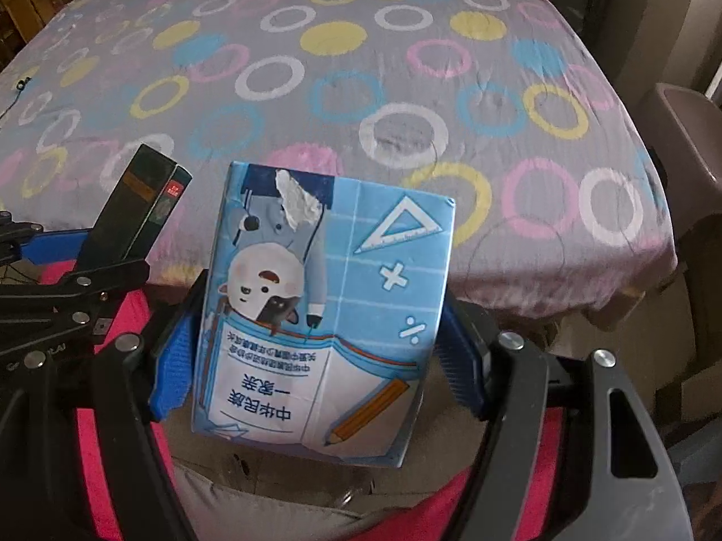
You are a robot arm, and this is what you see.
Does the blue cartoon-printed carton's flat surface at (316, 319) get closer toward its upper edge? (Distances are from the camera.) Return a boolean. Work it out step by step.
Normal (right, down, forward): [0.10, 0.14, -0.99]
Result: true
